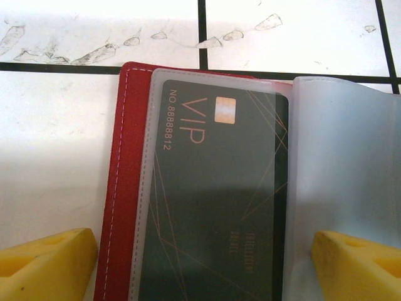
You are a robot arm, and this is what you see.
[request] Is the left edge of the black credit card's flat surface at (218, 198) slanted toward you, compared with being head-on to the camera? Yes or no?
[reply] Yes.
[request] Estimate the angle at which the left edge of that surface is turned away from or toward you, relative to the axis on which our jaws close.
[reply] Toward by 8°.
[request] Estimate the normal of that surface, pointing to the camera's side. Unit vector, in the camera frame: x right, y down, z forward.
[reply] (0.13, -0.20, -0.97)
